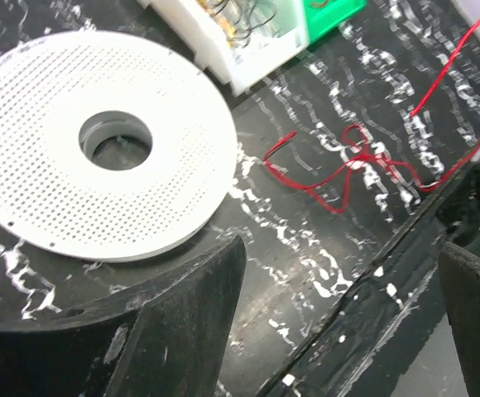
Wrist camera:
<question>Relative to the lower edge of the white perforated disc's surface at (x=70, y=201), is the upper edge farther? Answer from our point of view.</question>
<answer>yes</answer>
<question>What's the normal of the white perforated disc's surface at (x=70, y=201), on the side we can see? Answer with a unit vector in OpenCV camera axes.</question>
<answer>x=0.18, y=-0.20, z=-0.96</answer>
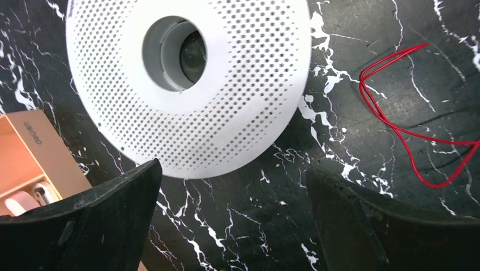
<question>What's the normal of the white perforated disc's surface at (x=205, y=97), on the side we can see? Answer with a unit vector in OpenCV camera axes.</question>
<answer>x=-0.25, y=0.24, z=-0.94</answer>
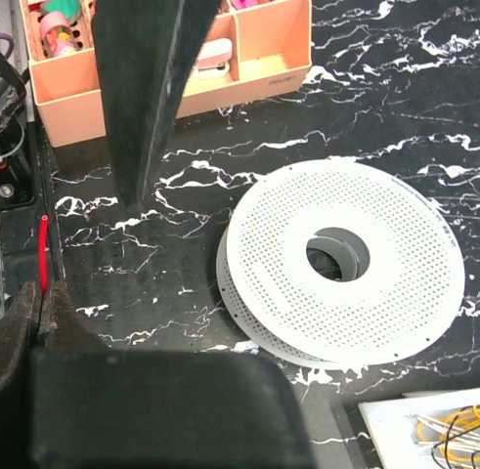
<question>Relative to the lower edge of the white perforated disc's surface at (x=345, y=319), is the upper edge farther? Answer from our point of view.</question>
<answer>yes</answer>
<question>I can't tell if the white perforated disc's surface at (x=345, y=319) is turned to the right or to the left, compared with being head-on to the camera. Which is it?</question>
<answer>right</answer>
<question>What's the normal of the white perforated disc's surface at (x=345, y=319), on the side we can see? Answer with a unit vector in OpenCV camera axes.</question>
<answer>x=0.19, y=-0.36, z=-0.91</answer>
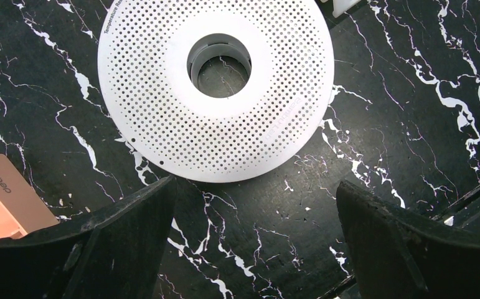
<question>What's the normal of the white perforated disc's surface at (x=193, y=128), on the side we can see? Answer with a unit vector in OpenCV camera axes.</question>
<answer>x=0.01, y=0.03, z=-1.00</answer>
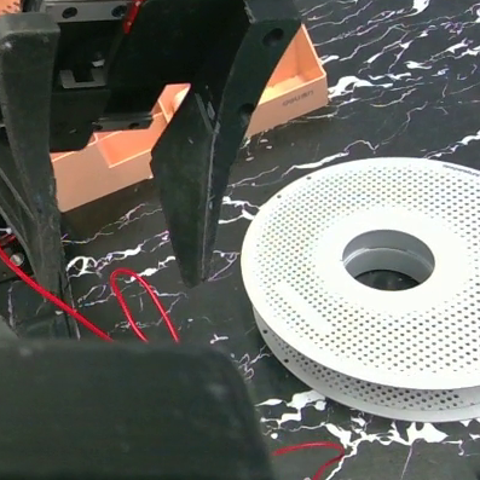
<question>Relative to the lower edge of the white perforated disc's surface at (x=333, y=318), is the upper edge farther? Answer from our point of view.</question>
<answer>yes</answer>
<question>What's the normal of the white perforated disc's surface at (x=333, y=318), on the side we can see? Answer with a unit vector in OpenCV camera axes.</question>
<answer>x=-0.14, y=-0.54, z=-0.83</answer>
